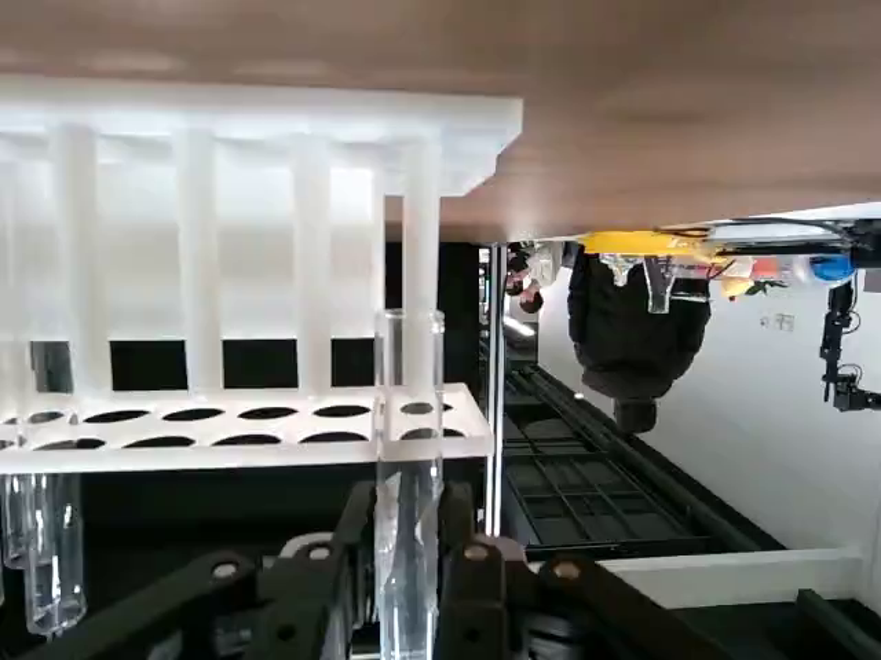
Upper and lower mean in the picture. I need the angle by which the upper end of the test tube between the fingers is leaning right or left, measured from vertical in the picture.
right by 1 deg
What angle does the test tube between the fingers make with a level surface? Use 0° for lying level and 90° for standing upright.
84 deg
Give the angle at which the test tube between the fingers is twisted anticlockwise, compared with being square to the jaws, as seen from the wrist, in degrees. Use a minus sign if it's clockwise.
-2
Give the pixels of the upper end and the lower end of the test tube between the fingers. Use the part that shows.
x=410, y=310 and x=402, y=659
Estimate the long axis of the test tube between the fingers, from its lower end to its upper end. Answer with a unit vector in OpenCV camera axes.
x=0.03, y=-1.00, z=-0.03
